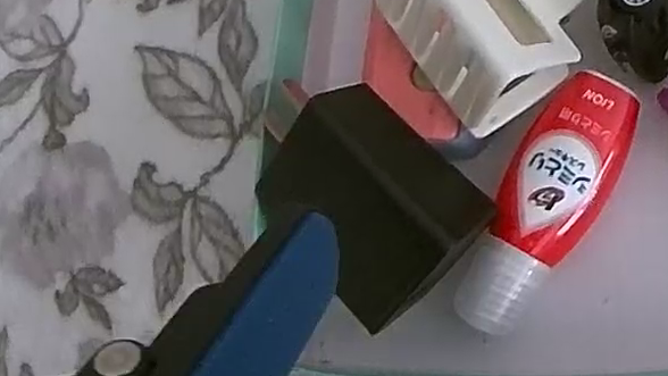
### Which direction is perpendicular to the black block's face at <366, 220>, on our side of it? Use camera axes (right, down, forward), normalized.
(-0.59, 0.17, -0.79)

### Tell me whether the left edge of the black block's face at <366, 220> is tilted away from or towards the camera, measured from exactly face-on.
Away from the camera.

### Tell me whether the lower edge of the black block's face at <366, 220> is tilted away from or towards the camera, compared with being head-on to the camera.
Away from the camera.

